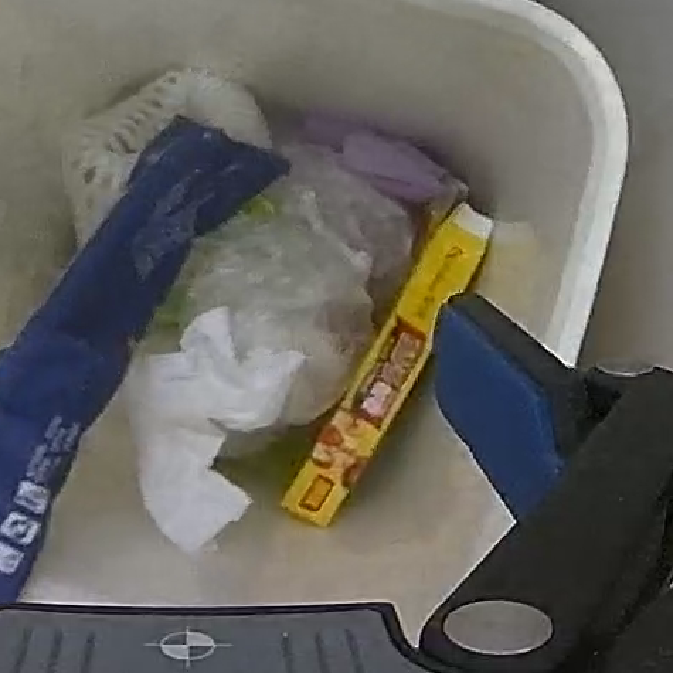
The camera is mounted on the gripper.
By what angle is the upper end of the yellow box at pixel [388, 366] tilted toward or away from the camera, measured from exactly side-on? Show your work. Ends: upper [466, 203]; lower [305, 526]
Axis, lower to upper (right, down, forward): (0.41, -0.88, -0.24)
Result: 15 degrees toward the camera
